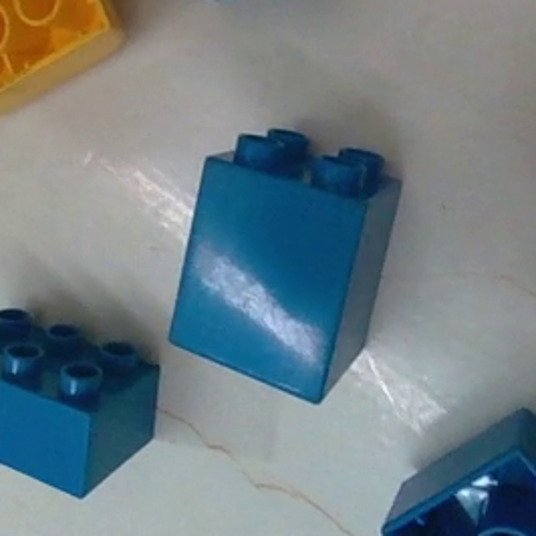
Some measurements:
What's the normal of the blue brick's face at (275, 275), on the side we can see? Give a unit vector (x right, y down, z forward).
x=-0.34, y=0.22, z=-0.91

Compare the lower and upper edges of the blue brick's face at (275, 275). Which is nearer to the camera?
The upper edge

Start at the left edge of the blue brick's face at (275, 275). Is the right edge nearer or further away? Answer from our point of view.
Nearer

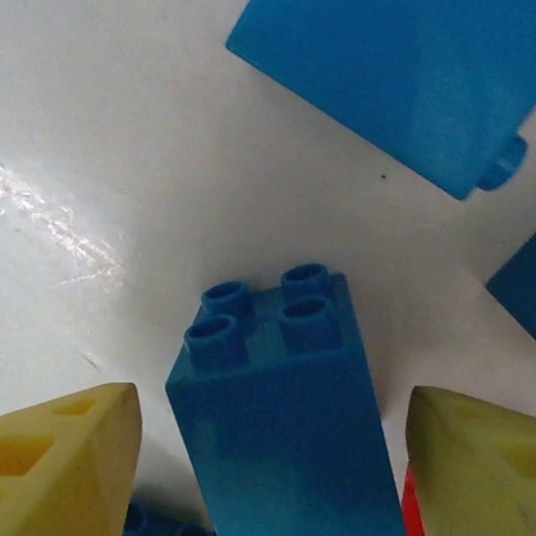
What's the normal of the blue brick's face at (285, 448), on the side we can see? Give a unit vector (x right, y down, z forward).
x=-0.08, y=0.32, z=-0.94

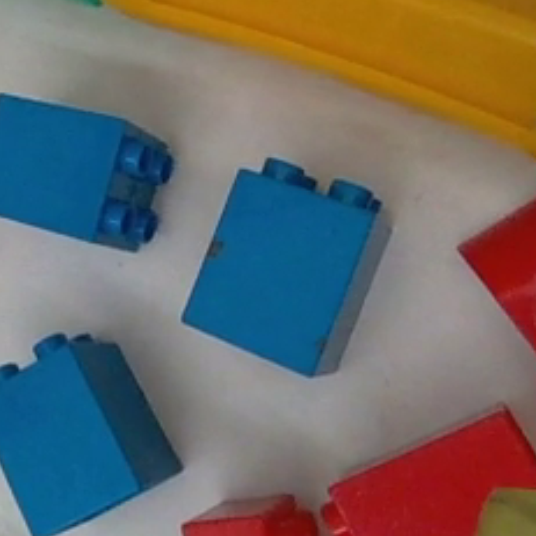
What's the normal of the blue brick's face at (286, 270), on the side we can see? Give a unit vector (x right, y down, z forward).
x=-0.21, y=-0.06, z=-0.98

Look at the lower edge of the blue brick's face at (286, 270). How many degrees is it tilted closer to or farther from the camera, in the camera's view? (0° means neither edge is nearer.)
Closer to the camera by 4°

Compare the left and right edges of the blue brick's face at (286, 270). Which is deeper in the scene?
The left edge

